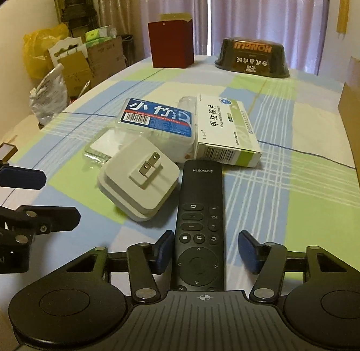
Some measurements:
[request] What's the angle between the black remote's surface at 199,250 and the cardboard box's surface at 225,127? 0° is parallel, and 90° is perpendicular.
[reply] 9°
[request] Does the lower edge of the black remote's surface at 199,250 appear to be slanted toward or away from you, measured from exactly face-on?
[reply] toward
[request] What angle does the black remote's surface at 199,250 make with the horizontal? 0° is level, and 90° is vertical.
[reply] 3°
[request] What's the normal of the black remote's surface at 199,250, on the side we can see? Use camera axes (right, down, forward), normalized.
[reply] x=-0.04, y=-0.70, z=-0.71
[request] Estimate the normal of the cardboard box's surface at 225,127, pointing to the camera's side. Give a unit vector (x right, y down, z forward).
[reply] x=0.10, y=-0.66, z=-0.74
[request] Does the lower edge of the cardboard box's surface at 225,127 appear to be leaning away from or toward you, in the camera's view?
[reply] toward
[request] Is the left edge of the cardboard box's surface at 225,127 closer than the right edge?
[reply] yes
